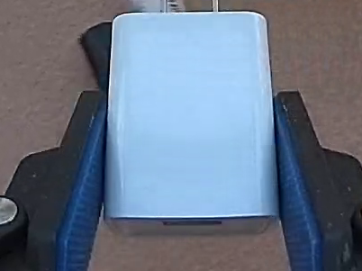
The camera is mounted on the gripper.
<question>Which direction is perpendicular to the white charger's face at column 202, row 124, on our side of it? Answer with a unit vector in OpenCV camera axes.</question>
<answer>(-0.04, -0.09, -0.99)</answer>
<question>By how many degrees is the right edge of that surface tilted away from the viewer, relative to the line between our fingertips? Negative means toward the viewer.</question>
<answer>-2</answer>
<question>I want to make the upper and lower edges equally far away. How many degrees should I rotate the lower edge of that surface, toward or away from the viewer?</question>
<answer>Turn it 7 deg away from the viewer</answer>
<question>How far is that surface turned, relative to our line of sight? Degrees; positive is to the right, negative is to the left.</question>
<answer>0</answer>
